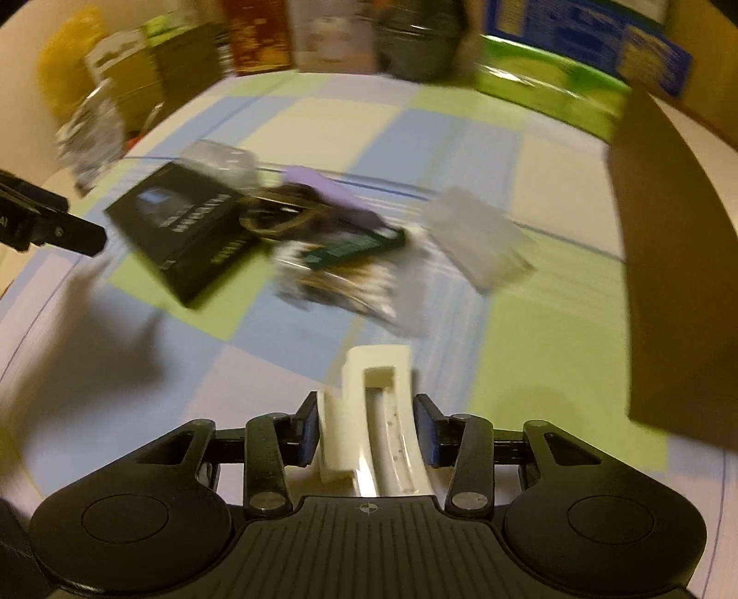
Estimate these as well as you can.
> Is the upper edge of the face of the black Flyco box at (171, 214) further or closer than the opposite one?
further
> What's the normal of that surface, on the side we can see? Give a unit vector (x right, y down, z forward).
[-0.02, -0.58, -0.81]
